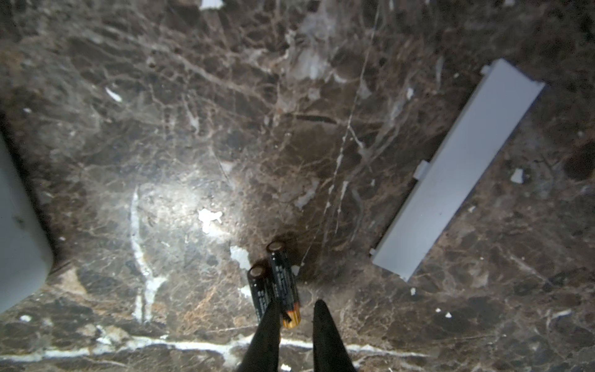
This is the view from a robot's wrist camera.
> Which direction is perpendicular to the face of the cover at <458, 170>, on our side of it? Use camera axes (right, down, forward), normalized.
x=0.05, y=0.27, z=-0.96
